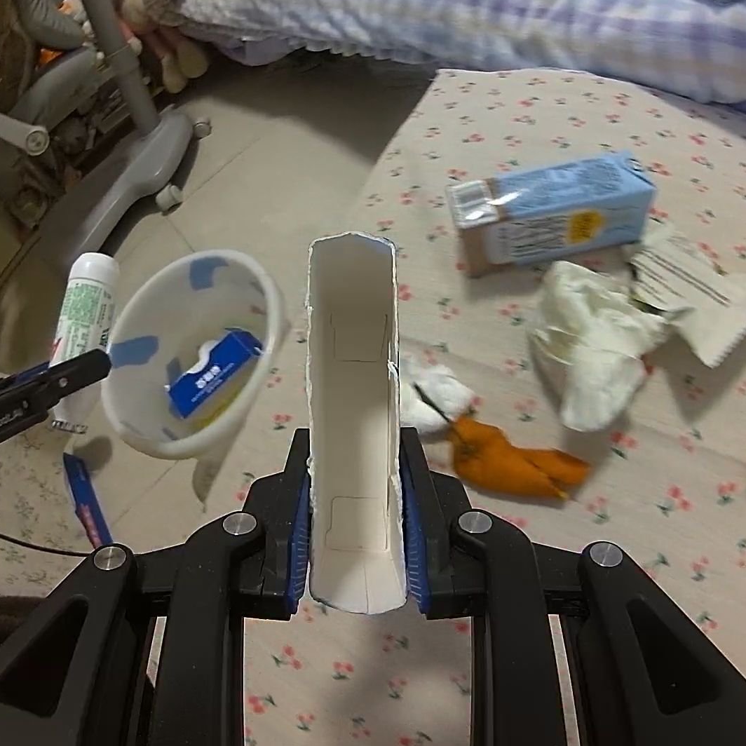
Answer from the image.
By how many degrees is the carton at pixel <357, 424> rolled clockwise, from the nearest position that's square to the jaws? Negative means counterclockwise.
-1
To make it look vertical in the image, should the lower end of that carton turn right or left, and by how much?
turn it left by 1°
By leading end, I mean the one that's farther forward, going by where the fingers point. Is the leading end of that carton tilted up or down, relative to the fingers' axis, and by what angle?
up by 59°
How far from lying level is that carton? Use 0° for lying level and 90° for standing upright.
12°
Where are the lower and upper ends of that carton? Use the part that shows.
<360, 613> and <353, 233>
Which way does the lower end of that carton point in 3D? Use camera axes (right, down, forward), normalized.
x=0.03, y=0.98, z=-0.19
